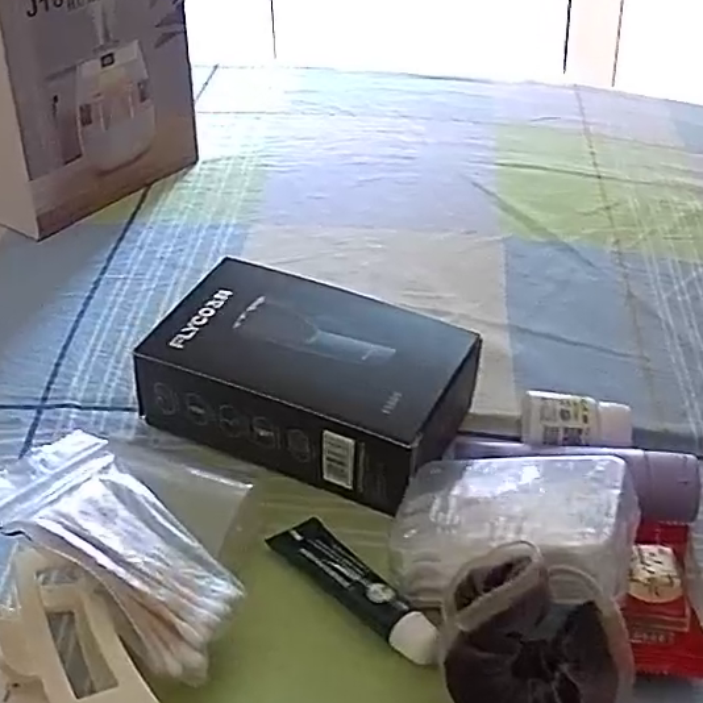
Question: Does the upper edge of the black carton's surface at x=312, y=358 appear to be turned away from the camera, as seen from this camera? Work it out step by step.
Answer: Normal (right, down, forward): [0.02, -0.76, -0.65]
Result: Yep.

